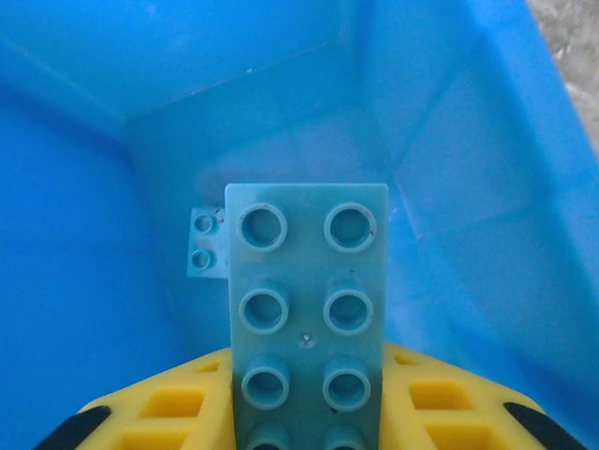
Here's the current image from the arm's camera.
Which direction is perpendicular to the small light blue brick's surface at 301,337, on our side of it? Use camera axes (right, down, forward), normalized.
x=-0.05, y=0.13, z=-0.99
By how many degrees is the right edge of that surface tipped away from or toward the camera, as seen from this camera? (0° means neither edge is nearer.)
toward by 3°
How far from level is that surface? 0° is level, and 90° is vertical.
14°
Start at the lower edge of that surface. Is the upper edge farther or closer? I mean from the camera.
closer
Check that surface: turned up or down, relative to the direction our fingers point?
up
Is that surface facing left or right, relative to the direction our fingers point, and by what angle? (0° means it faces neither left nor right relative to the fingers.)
left by 3°
